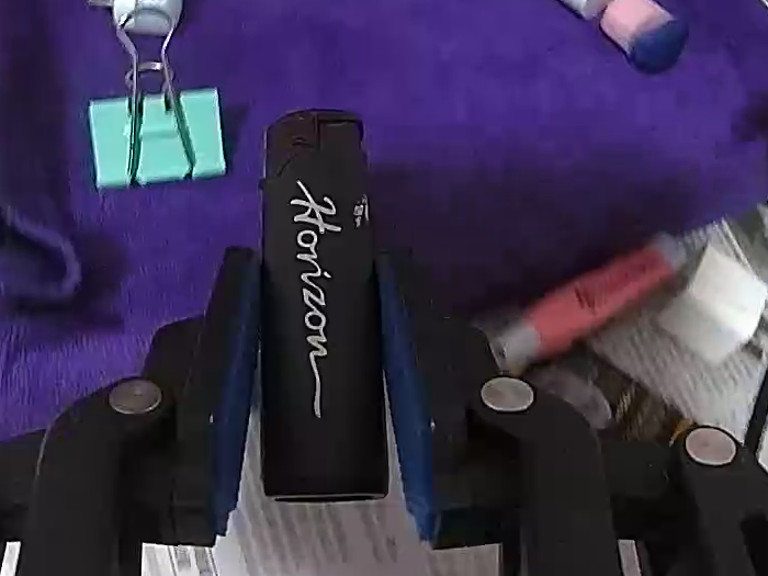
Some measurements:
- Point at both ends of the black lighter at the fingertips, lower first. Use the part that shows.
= [324, 500] and [316, 111]
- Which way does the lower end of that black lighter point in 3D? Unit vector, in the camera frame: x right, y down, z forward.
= x=0.07, y=0.92, z=-0.37
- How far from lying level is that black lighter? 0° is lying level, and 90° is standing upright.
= 5 deg
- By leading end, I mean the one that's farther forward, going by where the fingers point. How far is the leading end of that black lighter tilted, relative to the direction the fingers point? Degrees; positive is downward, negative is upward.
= -36
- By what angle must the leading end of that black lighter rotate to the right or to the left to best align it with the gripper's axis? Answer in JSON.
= {"turn": "right", "degrees": 1}
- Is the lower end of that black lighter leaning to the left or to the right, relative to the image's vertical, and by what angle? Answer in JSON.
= {"direction": "right", "degrees": 1}
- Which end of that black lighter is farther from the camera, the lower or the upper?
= Upper
